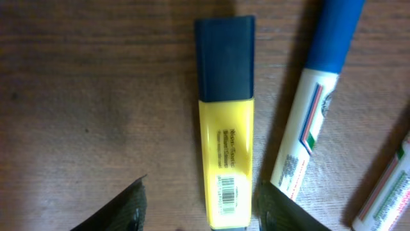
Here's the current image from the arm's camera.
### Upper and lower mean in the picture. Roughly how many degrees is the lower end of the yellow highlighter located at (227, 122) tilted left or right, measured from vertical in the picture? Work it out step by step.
Ends: lower (228, 230); upper (225, 17)
Result: Right by 1 deg.

